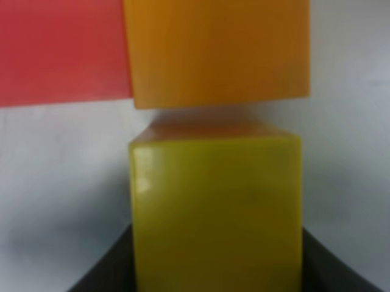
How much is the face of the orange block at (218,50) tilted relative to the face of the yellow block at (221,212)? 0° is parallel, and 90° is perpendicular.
3 degrees.
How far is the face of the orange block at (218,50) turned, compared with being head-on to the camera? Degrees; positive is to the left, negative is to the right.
-4
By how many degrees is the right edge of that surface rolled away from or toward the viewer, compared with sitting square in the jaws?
1 degree toward.
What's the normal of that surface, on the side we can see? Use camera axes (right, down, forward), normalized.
(0.02, 0.16, -0.99)
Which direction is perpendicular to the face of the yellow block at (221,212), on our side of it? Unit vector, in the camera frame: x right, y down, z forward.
(0.00, 0.20, -0.98)
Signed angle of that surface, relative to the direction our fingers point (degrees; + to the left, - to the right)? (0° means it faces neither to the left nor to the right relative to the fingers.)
2
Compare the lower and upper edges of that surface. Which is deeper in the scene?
Lower.
